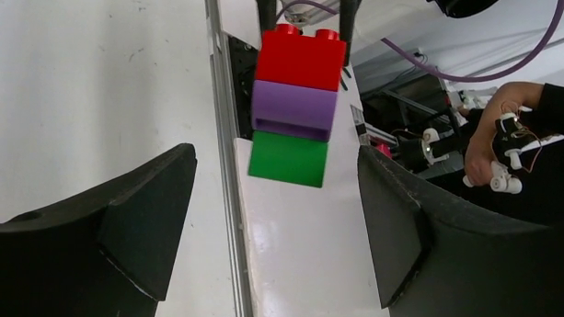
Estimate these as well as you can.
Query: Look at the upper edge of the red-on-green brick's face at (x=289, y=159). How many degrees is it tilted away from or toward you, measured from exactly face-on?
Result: 8° toward me
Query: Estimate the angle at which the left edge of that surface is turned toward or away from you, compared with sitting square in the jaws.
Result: 3° away from me
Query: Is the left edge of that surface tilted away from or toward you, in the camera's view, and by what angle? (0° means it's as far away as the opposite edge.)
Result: 4° away from me
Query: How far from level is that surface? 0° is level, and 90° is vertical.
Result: 64°
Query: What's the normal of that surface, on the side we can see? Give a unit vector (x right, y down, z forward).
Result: [-0.08, 0.14, -0.99]
